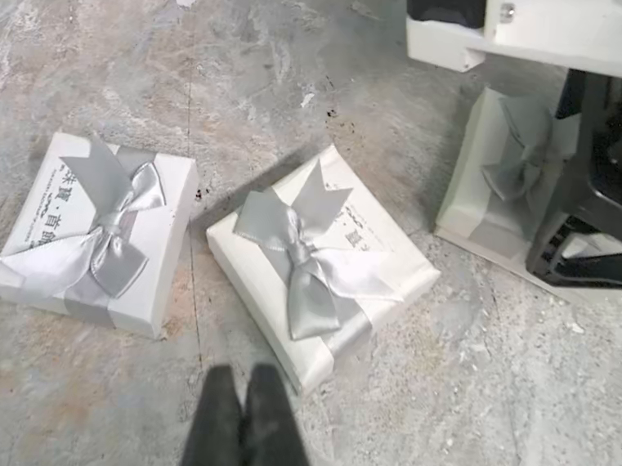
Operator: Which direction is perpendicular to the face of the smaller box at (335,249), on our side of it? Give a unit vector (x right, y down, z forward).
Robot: x=0.15, y=-0.45, z=-0.88
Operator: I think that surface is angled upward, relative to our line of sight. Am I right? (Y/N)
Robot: Y
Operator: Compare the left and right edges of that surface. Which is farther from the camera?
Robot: The right edge.
